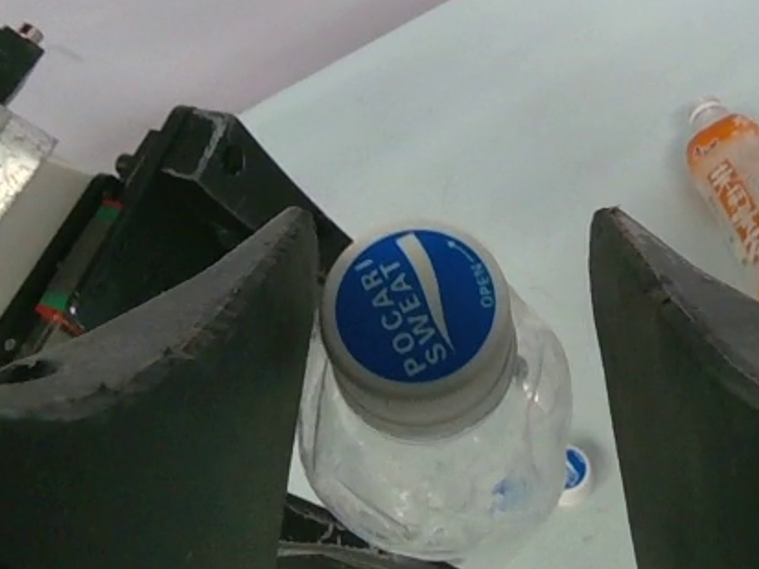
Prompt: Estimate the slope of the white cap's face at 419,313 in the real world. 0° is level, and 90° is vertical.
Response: 29°

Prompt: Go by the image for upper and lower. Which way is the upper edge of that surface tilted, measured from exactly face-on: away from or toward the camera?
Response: away

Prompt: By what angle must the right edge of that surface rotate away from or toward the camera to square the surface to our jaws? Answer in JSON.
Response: {"turn": "toward", "degrees": 2}

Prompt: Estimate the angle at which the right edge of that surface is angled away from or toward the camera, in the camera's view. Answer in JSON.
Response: {"direction": "toward", "degrees": 2}

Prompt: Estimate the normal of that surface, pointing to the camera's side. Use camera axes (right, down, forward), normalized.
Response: [-0.07, -0.19, -0.98]

